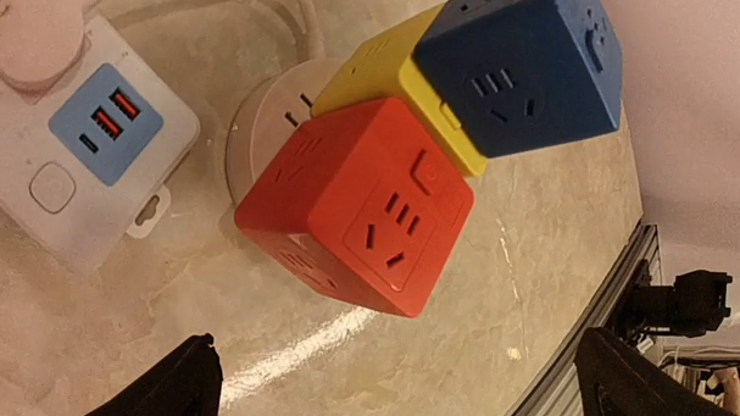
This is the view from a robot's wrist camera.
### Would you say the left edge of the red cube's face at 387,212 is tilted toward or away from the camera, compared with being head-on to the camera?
Toward

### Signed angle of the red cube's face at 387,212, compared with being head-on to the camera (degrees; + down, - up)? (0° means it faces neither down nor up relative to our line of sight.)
-1

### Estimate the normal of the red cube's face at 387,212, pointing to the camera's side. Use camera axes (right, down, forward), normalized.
x=0.63, y=-0.02, z=-0.78

